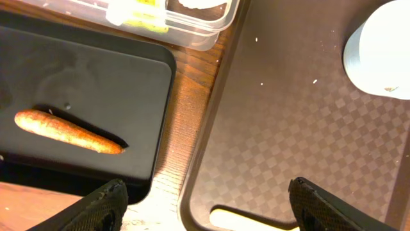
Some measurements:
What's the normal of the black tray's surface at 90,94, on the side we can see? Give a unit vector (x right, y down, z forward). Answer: (0.04, -0.03, -1.00)
